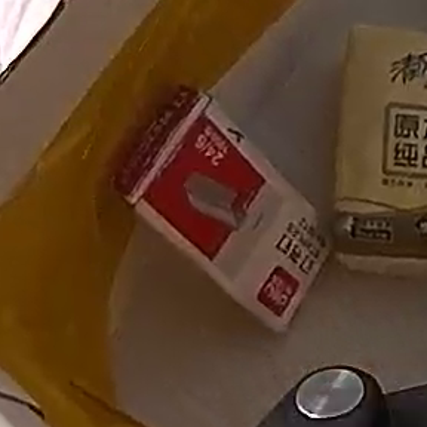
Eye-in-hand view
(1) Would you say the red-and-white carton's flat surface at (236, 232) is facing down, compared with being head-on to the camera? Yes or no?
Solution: yes
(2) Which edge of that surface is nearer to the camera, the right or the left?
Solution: left
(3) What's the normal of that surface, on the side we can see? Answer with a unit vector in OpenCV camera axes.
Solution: (0.53, 0.33, -0.78)
